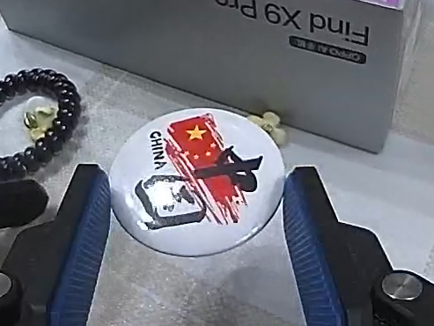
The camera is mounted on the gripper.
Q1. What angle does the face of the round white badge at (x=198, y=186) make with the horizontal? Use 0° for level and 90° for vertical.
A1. 7°

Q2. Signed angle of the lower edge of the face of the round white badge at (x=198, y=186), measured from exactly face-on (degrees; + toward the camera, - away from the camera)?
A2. 25

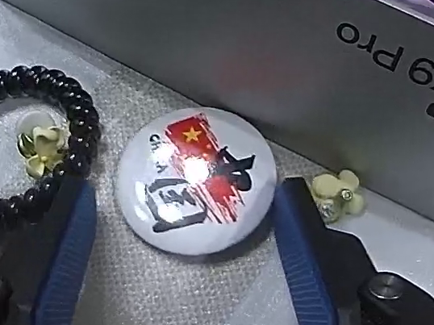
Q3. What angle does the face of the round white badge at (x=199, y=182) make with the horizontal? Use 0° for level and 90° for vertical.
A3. 4°

